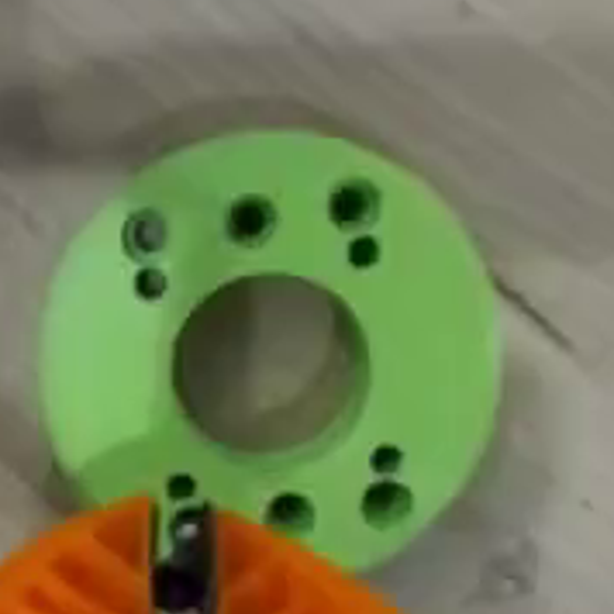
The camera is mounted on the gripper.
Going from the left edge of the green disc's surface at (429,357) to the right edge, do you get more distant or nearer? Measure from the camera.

More distant

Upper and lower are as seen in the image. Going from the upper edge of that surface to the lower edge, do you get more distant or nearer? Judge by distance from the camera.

More distant

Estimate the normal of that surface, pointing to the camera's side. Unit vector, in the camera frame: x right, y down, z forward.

(0.09, 0.13, -0.99)

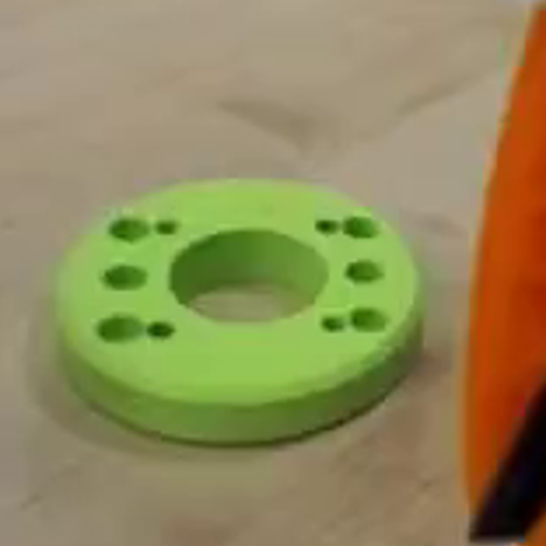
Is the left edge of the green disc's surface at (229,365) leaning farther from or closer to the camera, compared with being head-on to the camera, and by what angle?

2° farther

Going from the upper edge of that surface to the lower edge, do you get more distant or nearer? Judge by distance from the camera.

Nearer

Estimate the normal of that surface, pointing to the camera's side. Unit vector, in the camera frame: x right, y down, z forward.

(0.00, -0.75, -0.67)

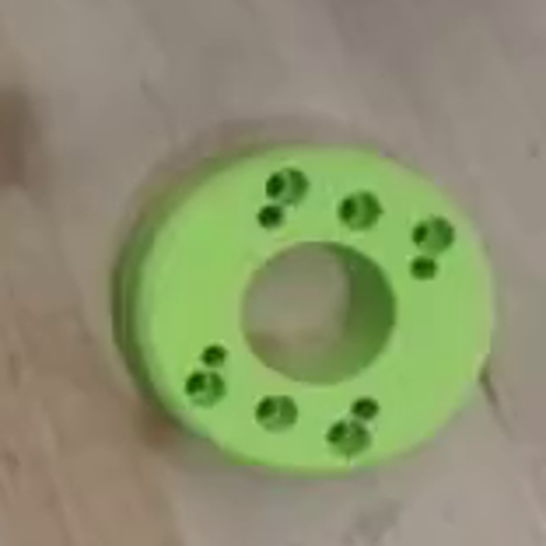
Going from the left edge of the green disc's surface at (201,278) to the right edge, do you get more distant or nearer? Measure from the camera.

More distant

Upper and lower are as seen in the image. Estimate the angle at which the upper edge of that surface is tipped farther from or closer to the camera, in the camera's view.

8° closer

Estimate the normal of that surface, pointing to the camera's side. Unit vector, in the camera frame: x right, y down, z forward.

(0.43, 0.13, -0.89)

